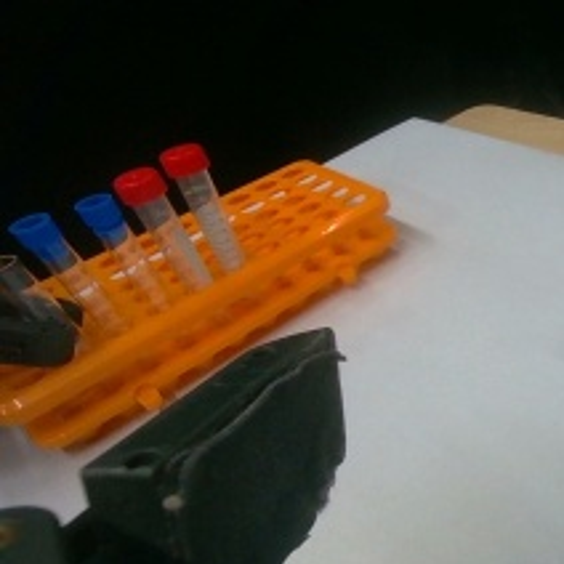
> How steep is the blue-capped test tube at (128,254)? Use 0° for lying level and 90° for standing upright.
75 degrees
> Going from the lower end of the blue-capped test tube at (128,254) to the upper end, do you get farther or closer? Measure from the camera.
closer
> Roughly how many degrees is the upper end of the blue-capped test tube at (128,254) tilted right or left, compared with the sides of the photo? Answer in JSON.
{"direction": "left", "degrees": 34}
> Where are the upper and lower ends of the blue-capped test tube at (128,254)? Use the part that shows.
(89,197) and (163,307)
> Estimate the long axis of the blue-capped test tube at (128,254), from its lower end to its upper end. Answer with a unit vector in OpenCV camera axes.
(-0.25, -0.69, -0.67)
